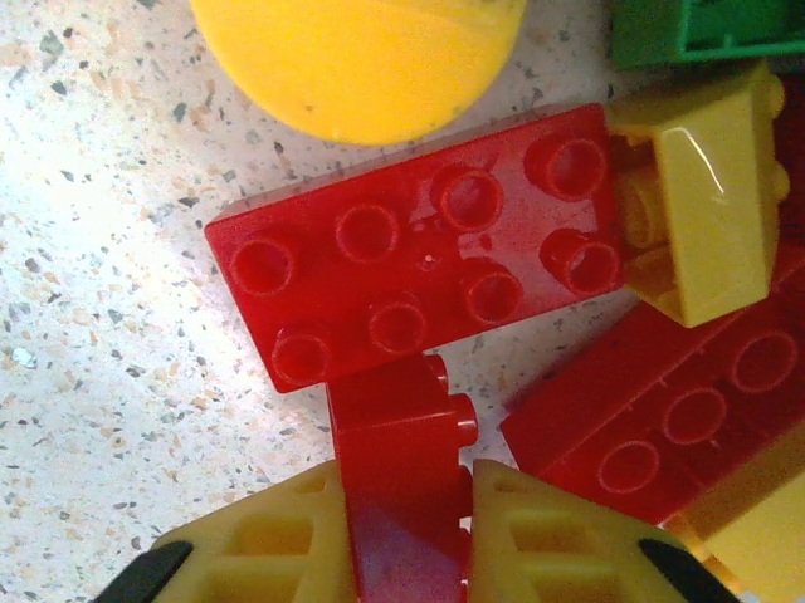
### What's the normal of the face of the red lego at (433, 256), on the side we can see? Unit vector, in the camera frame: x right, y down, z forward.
[0.09, 0.32, -0.94]

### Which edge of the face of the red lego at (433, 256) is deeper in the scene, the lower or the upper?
The lower edge.

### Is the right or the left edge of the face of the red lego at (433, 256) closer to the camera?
The left edge.

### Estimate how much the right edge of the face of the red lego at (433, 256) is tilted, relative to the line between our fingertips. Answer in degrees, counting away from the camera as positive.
6

